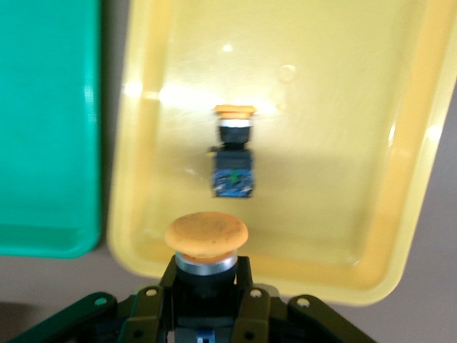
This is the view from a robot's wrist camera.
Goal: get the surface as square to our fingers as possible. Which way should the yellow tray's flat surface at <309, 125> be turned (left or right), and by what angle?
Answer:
0°
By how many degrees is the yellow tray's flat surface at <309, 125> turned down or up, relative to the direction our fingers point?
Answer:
2° down
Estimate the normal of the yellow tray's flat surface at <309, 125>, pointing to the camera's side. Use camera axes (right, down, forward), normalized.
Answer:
x=0.00, y=0.15, z=-0.99
